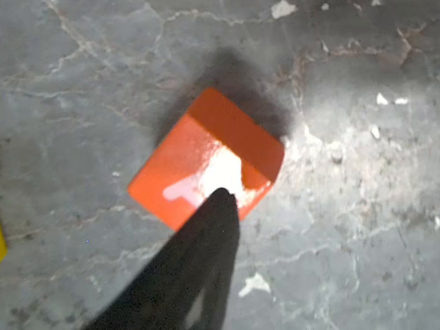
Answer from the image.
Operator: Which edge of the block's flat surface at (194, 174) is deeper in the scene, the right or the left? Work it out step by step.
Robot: Normal (right, down, forward): [-0.32, 0.56, -0.77]
Result: the left edge
